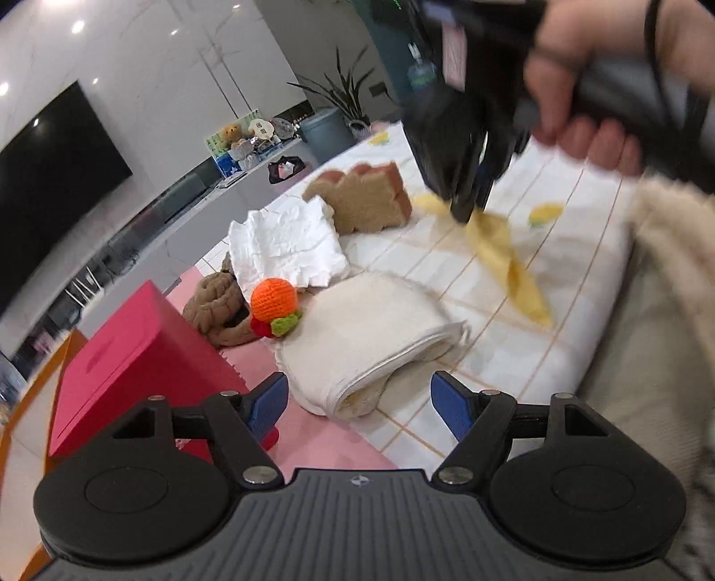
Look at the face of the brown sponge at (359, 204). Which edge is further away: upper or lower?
Lower.
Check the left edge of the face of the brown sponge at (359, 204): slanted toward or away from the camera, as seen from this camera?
Away.
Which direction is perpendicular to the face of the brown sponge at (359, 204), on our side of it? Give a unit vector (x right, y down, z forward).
(-0.38, 0.71, -0.59)
